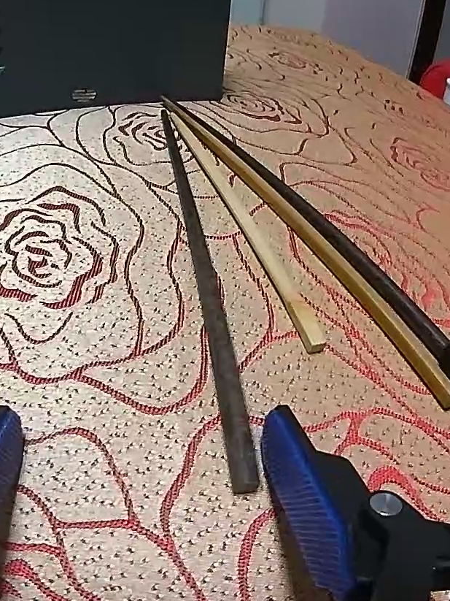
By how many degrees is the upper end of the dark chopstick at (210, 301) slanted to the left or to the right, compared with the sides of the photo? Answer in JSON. {"direction": "left", "degrees": 12}
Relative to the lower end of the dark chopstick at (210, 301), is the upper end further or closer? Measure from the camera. further
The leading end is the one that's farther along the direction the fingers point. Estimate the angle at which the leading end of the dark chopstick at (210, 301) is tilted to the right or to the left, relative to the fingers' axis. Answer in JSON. {"direction": "left", "degrees": 3}
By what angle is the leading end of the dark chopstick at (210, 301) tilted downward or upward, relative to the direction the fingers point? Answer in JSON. {"direction": "up", "degrees": 30}
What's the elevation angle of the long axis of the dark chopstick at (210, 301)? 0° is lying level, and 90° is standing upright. 0 degrees
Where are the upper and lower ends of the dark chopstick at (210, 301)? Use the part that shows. (163, 110) and (248, 494)
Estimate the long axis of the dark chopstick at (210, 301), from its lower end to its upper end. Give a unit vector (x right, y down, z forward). x=-0.18, y=-0.71, z=0.68
